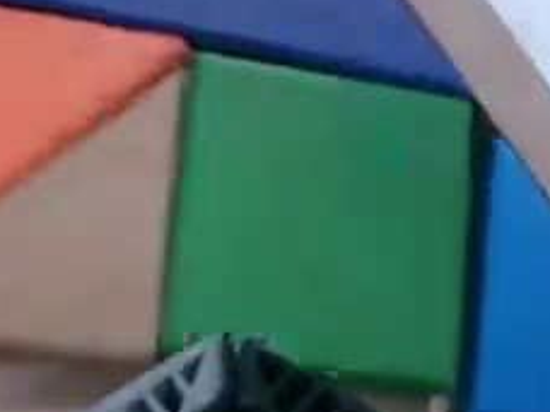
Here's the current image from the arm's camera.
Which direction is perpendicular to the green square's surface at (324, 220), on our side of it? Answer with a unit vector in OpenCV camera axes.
x=0.16, y=-0.18, z=-0.97
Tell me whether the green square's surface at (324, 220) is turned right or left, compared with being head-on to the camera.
right
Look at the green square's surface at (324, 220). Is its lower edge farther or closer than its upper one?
closer
